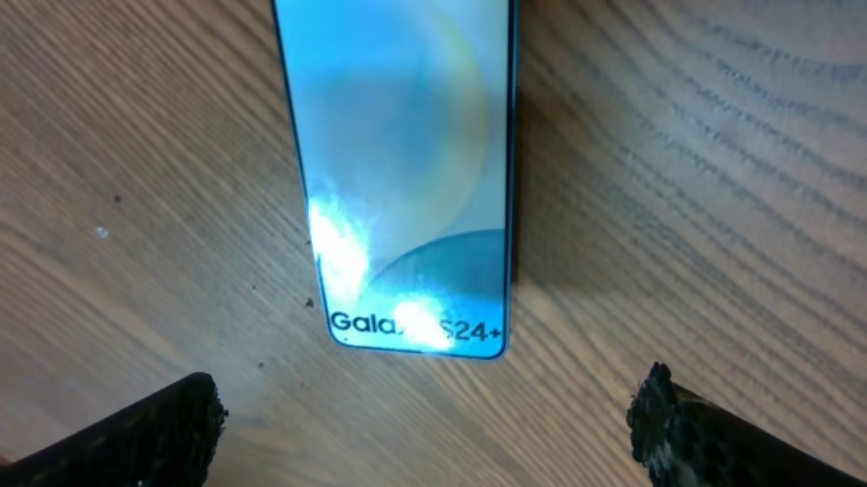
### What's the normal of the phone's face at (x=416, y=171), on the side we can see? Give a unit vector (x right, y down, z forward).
[-0.20, 0.41, -0.89]

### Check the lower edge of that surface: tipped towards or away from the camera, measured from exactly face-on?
away from the camera

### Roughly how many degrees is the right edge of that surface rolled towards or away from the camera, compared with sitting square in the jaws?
towards the camera by 11°

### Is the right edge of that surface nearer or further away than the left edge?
nearer

